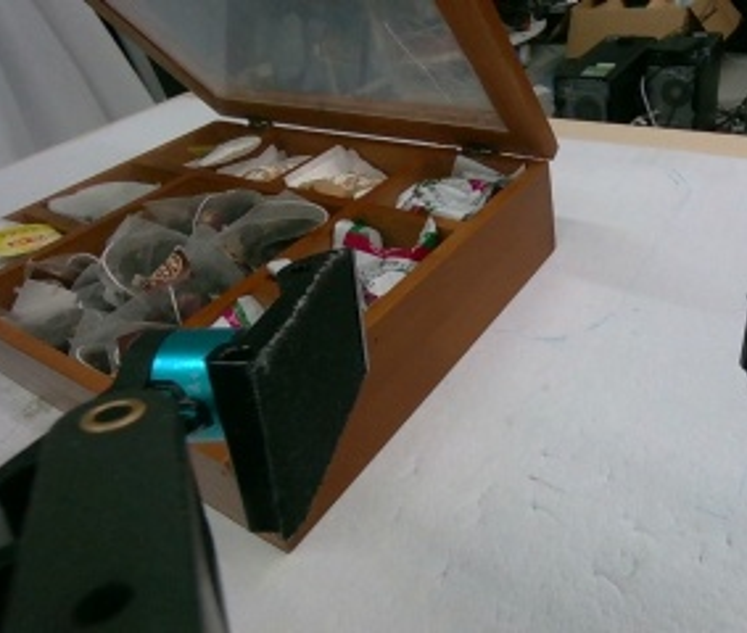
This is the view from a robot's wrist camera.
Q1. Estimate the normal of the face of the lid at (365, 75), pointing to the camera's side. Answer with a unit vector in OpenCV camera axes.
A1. (-0.46, 0.87, -0.19)

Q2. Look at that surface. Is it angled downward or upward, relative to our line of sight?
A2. Downward.

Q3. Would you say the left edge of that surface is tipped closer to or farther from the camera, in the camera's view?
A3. Farther from the camera.

